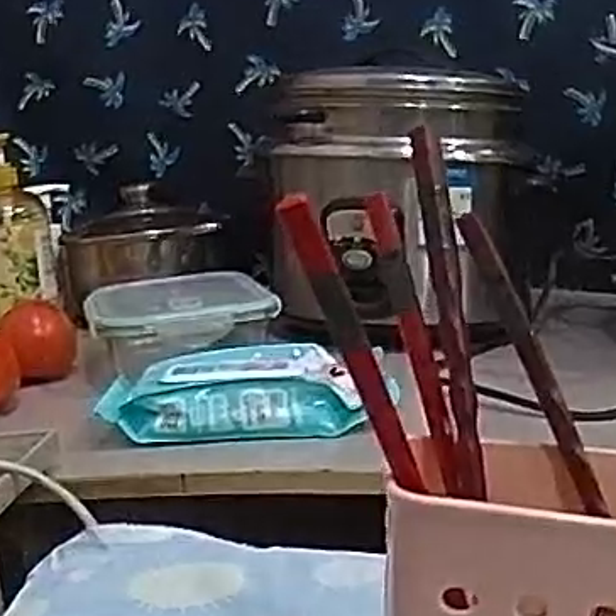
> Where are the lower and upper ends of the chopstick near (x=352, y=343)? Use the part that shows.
(x=415, y=495) and (x=287, y=194)
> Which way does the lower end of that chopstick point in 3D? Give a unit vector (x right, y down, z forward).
x=0.36, y=0.86, z=0.36
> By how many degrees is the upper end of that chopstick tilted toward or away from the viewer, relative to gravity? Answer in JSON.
{"direction": "toward", "degrees": 11}
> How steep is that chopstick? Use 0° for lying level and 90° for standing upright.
68 degrees
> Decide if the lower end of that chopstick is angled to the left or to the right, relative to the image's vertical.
Right
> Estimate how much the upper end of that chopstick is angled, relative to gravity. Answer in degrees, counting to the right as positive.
-20
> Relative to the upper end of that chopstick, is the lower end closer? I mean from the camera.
Nope
